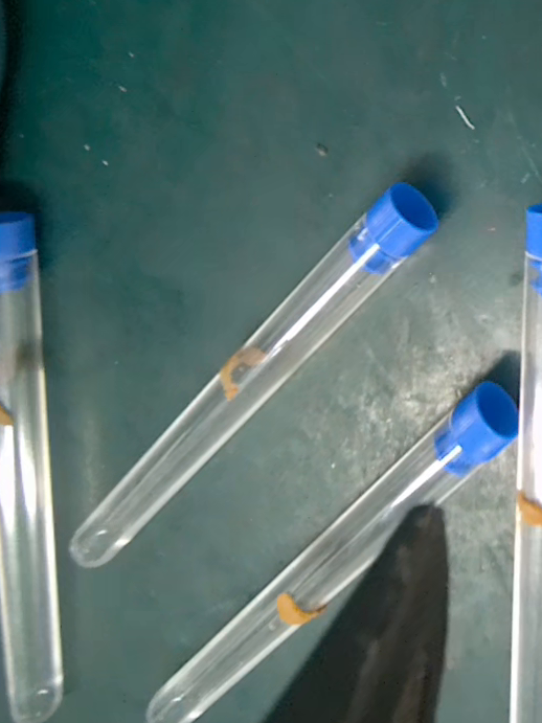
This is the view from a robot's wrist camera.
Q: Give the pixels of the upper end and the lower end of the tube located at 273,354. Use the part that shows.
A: 423,196 and 77,561
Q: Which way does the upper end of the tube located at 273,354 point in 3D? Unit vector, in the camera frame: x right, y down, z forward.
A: [0.50, -0.51, -0.70]
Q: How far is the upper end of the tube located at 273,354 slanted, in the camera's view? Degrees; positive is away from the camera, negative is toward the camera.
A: -48
